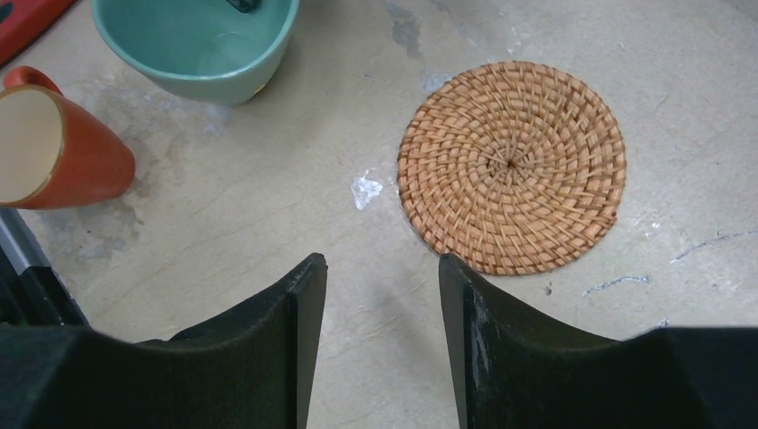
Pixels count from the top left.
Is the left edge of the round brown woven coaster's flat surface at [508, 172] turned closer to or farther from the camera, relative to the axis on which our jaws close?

farther

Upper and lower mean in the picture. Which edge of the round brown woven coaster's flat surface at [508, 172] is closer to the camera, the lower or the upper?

lower

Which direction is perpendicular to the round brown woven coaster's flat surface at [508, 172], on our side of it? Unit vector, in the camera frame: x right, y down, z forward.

x=-0.24, y=-0.15, z=-0.96

